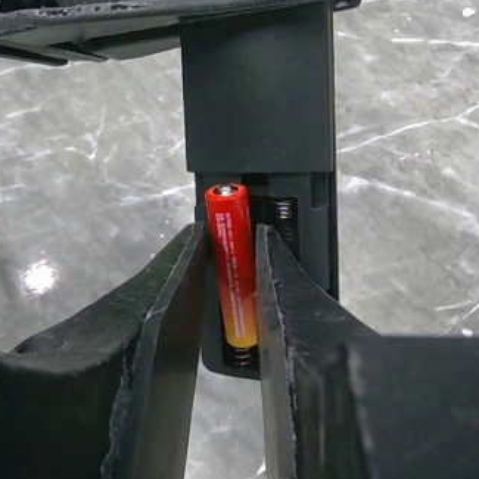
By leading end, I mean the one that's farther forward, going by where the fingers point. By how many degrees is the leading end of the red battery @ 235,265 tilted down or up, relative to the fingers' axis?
56° up

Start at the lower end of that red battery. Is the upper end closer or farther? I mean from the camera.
Closer

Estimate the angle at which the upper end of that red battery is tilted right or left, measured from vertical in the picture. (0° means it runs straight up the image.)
7° left

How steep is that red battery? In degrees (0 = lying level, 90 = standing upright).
42°

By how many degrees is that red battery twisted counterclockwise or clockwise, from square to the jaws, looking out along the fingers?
7° counterclockwise

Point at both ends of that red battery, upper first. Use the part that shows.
226,183 and 245,349

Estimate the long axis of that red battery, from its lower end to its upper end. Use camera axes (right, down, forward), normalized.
(-0.11, -0.92, -0.38)

